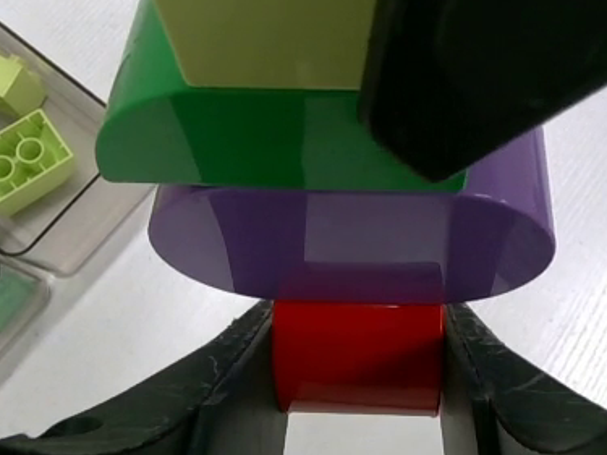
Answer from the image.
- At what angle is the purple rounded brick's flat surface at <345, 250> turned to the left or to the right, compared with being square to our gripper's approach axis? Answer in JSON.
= {"direction": "left", "degrees": 3}
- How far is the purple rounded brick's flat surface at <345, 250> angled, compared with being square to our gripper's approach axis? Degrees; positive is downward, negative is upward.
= 11
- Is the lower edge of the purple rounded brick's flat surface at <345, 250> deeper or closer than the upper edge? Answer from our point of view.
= deeper
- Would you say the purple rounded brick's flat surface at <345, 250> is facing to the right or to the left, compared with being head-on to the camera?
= left
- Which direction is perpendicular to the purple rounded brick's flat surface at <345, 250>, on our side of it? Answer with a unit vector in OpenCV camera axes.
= x=-0.11, y=0.88, z=-0.47
